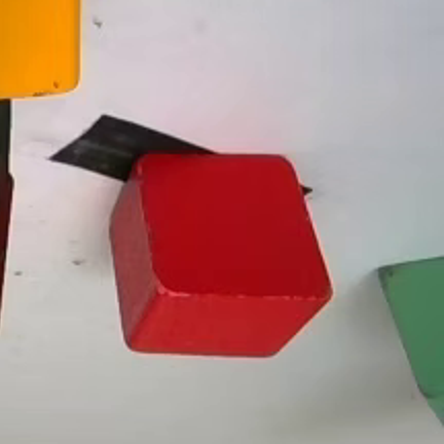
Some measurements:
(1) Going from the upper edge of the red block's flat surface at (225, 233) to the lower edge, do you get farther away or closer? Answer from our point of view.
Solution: Closer
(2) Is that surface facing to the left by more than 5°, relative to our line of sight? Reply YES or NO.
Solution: NO
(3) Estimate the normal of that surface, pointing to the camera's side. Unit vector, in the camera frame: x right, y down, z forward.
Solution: (0.23, -0.50, -0.83)
